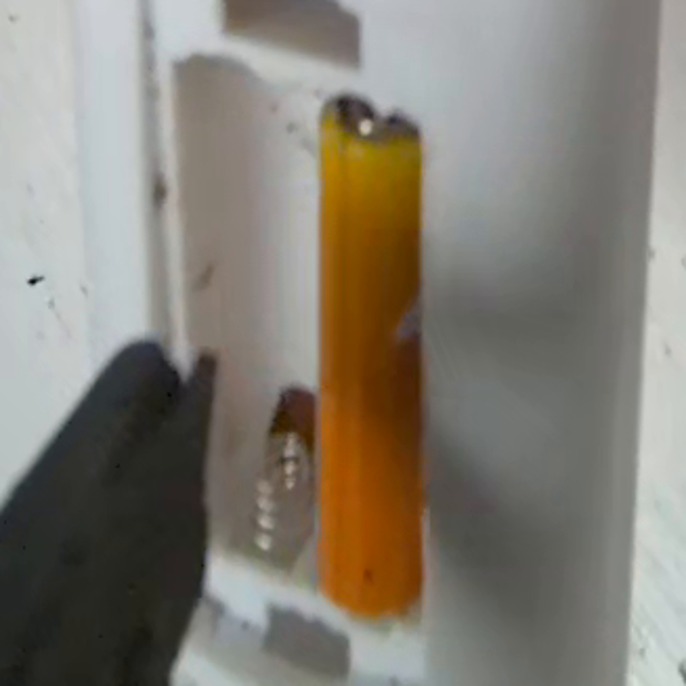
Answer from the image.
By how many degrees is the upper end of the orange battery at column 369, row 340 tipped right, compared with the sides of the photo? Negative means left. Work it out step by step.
Ends: upper column 370, row 95; lower column 369, row 619
Result: 0
